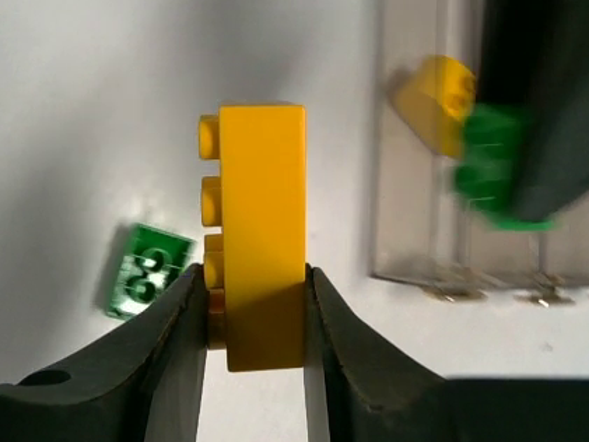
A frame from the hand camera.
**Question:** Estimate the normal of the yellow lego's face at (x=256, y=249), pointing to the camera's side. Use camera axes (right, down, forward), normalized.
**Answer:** (0.07, 0.25, -0.97)

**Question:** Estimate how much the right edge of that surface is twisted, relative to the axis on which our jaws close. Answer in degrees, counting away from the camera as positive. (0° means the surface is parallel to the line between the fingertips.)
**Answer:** 3

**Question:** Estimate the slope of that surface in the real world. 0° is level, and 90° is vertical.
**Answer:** 27°

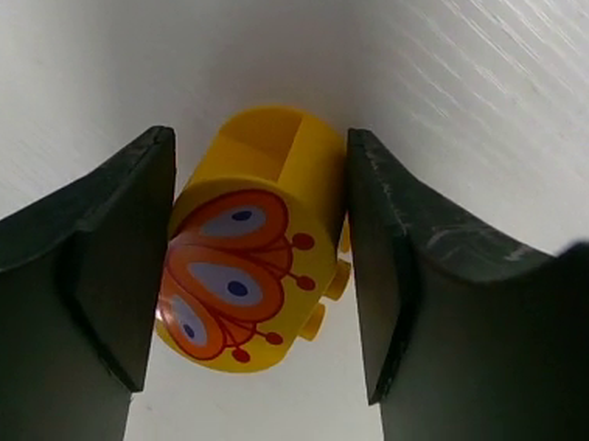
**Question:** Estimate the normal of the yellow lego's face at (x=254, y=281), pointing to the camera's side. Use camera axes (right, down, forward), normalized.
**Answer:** (-0.16, 0.56, -0.81)

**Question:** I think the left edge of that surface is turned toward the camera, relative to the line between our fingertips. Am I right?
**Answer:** No

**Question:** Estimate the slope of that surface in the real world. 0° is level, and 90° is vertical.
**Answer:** 5°

